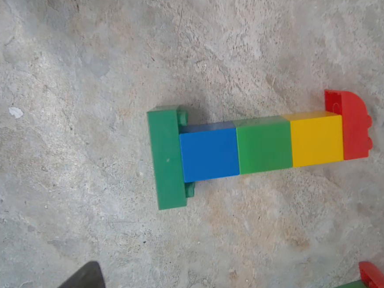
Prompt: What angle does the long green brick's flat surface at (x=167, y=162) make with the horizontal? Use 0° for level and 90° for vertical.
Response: 1 degree

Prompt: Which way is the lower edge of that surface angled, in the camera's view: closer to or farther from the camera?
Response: farther from the camera

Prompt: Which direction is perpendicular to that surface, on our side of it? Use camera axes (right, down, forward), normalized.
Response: x=-0.06, y=0.24, z=-0.97

